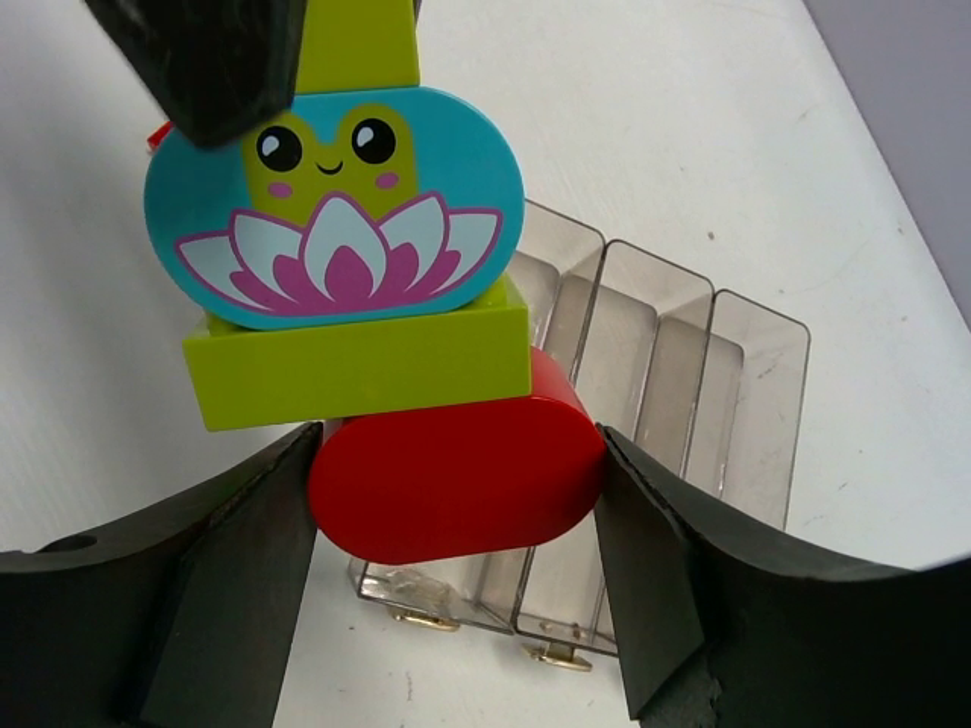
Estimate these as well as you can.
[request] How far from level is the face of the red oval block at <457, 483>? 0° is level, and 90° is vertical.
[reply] 38 degrees
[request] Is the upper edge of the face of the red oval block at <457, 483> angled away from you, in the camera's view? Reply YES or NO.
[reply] NO
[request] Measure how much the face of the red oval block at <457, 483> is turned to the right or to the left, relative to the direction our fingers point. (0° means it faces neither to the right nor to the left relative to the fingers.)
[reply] 8 degrees right
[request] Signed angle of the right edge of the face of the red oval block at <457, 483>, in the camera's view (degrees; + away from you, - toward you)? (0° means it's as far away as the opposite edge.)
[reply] 6
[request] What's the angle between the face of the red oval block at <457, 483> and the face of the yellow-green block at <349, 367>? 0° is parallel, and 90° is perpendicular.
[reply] 3 degrees
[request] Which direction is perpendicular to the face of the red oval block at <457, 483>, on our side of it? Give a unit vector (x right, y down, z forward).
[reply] x=0.12, y=0.44, z=-0.89
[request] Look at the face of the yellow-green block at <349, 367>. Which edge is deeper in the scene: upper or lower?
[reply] Lower
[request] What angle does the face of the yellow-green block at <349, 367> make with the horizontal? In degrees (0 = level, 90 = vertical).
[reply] 37 degrees
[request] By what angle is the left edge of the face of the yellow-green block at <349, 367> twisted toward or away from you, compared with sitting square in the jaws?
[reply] 10 degrees toward
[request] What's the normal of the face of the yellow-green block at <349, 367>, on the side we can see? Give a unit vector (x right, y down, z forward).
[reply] x=0.17, y=0.43, z=-0.89
